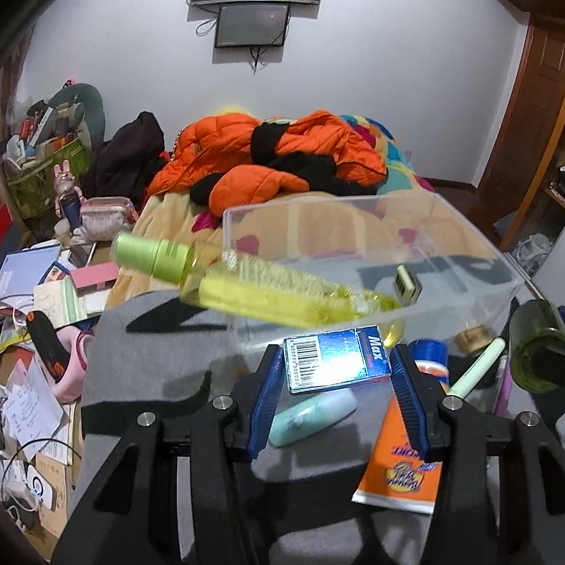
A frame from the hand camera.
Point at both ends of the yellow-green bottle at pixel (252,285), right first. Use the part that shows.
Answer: (396,319) and (111,247)
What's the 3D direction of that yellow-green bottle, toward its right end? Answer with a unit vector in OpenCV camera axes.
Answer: x=0.90, y=0.24, z=0.37
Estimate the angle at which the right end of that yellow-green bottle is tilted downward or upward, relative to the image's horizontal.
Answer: 14° down.
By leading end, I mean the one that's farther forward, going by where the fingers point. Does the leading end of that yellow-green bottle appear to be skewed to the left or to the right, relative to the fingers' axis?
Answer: Right.
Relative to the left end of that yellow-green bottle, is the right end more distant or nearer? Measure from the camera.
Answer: More distant.
